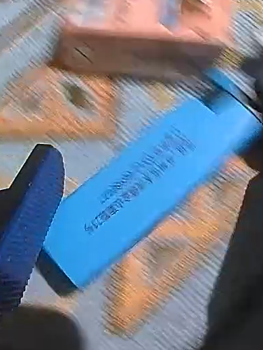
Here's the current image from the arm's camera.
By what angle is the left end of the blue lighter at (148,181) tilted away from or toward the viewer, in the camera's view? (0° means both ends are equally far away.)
toward the viewer by 10°
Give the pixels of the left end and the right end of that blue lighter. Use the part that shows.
(51,261) and (242,96)
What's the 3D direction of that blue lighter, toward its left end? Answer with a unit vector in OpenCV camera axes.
(-0.75, 0.65, -0.14)
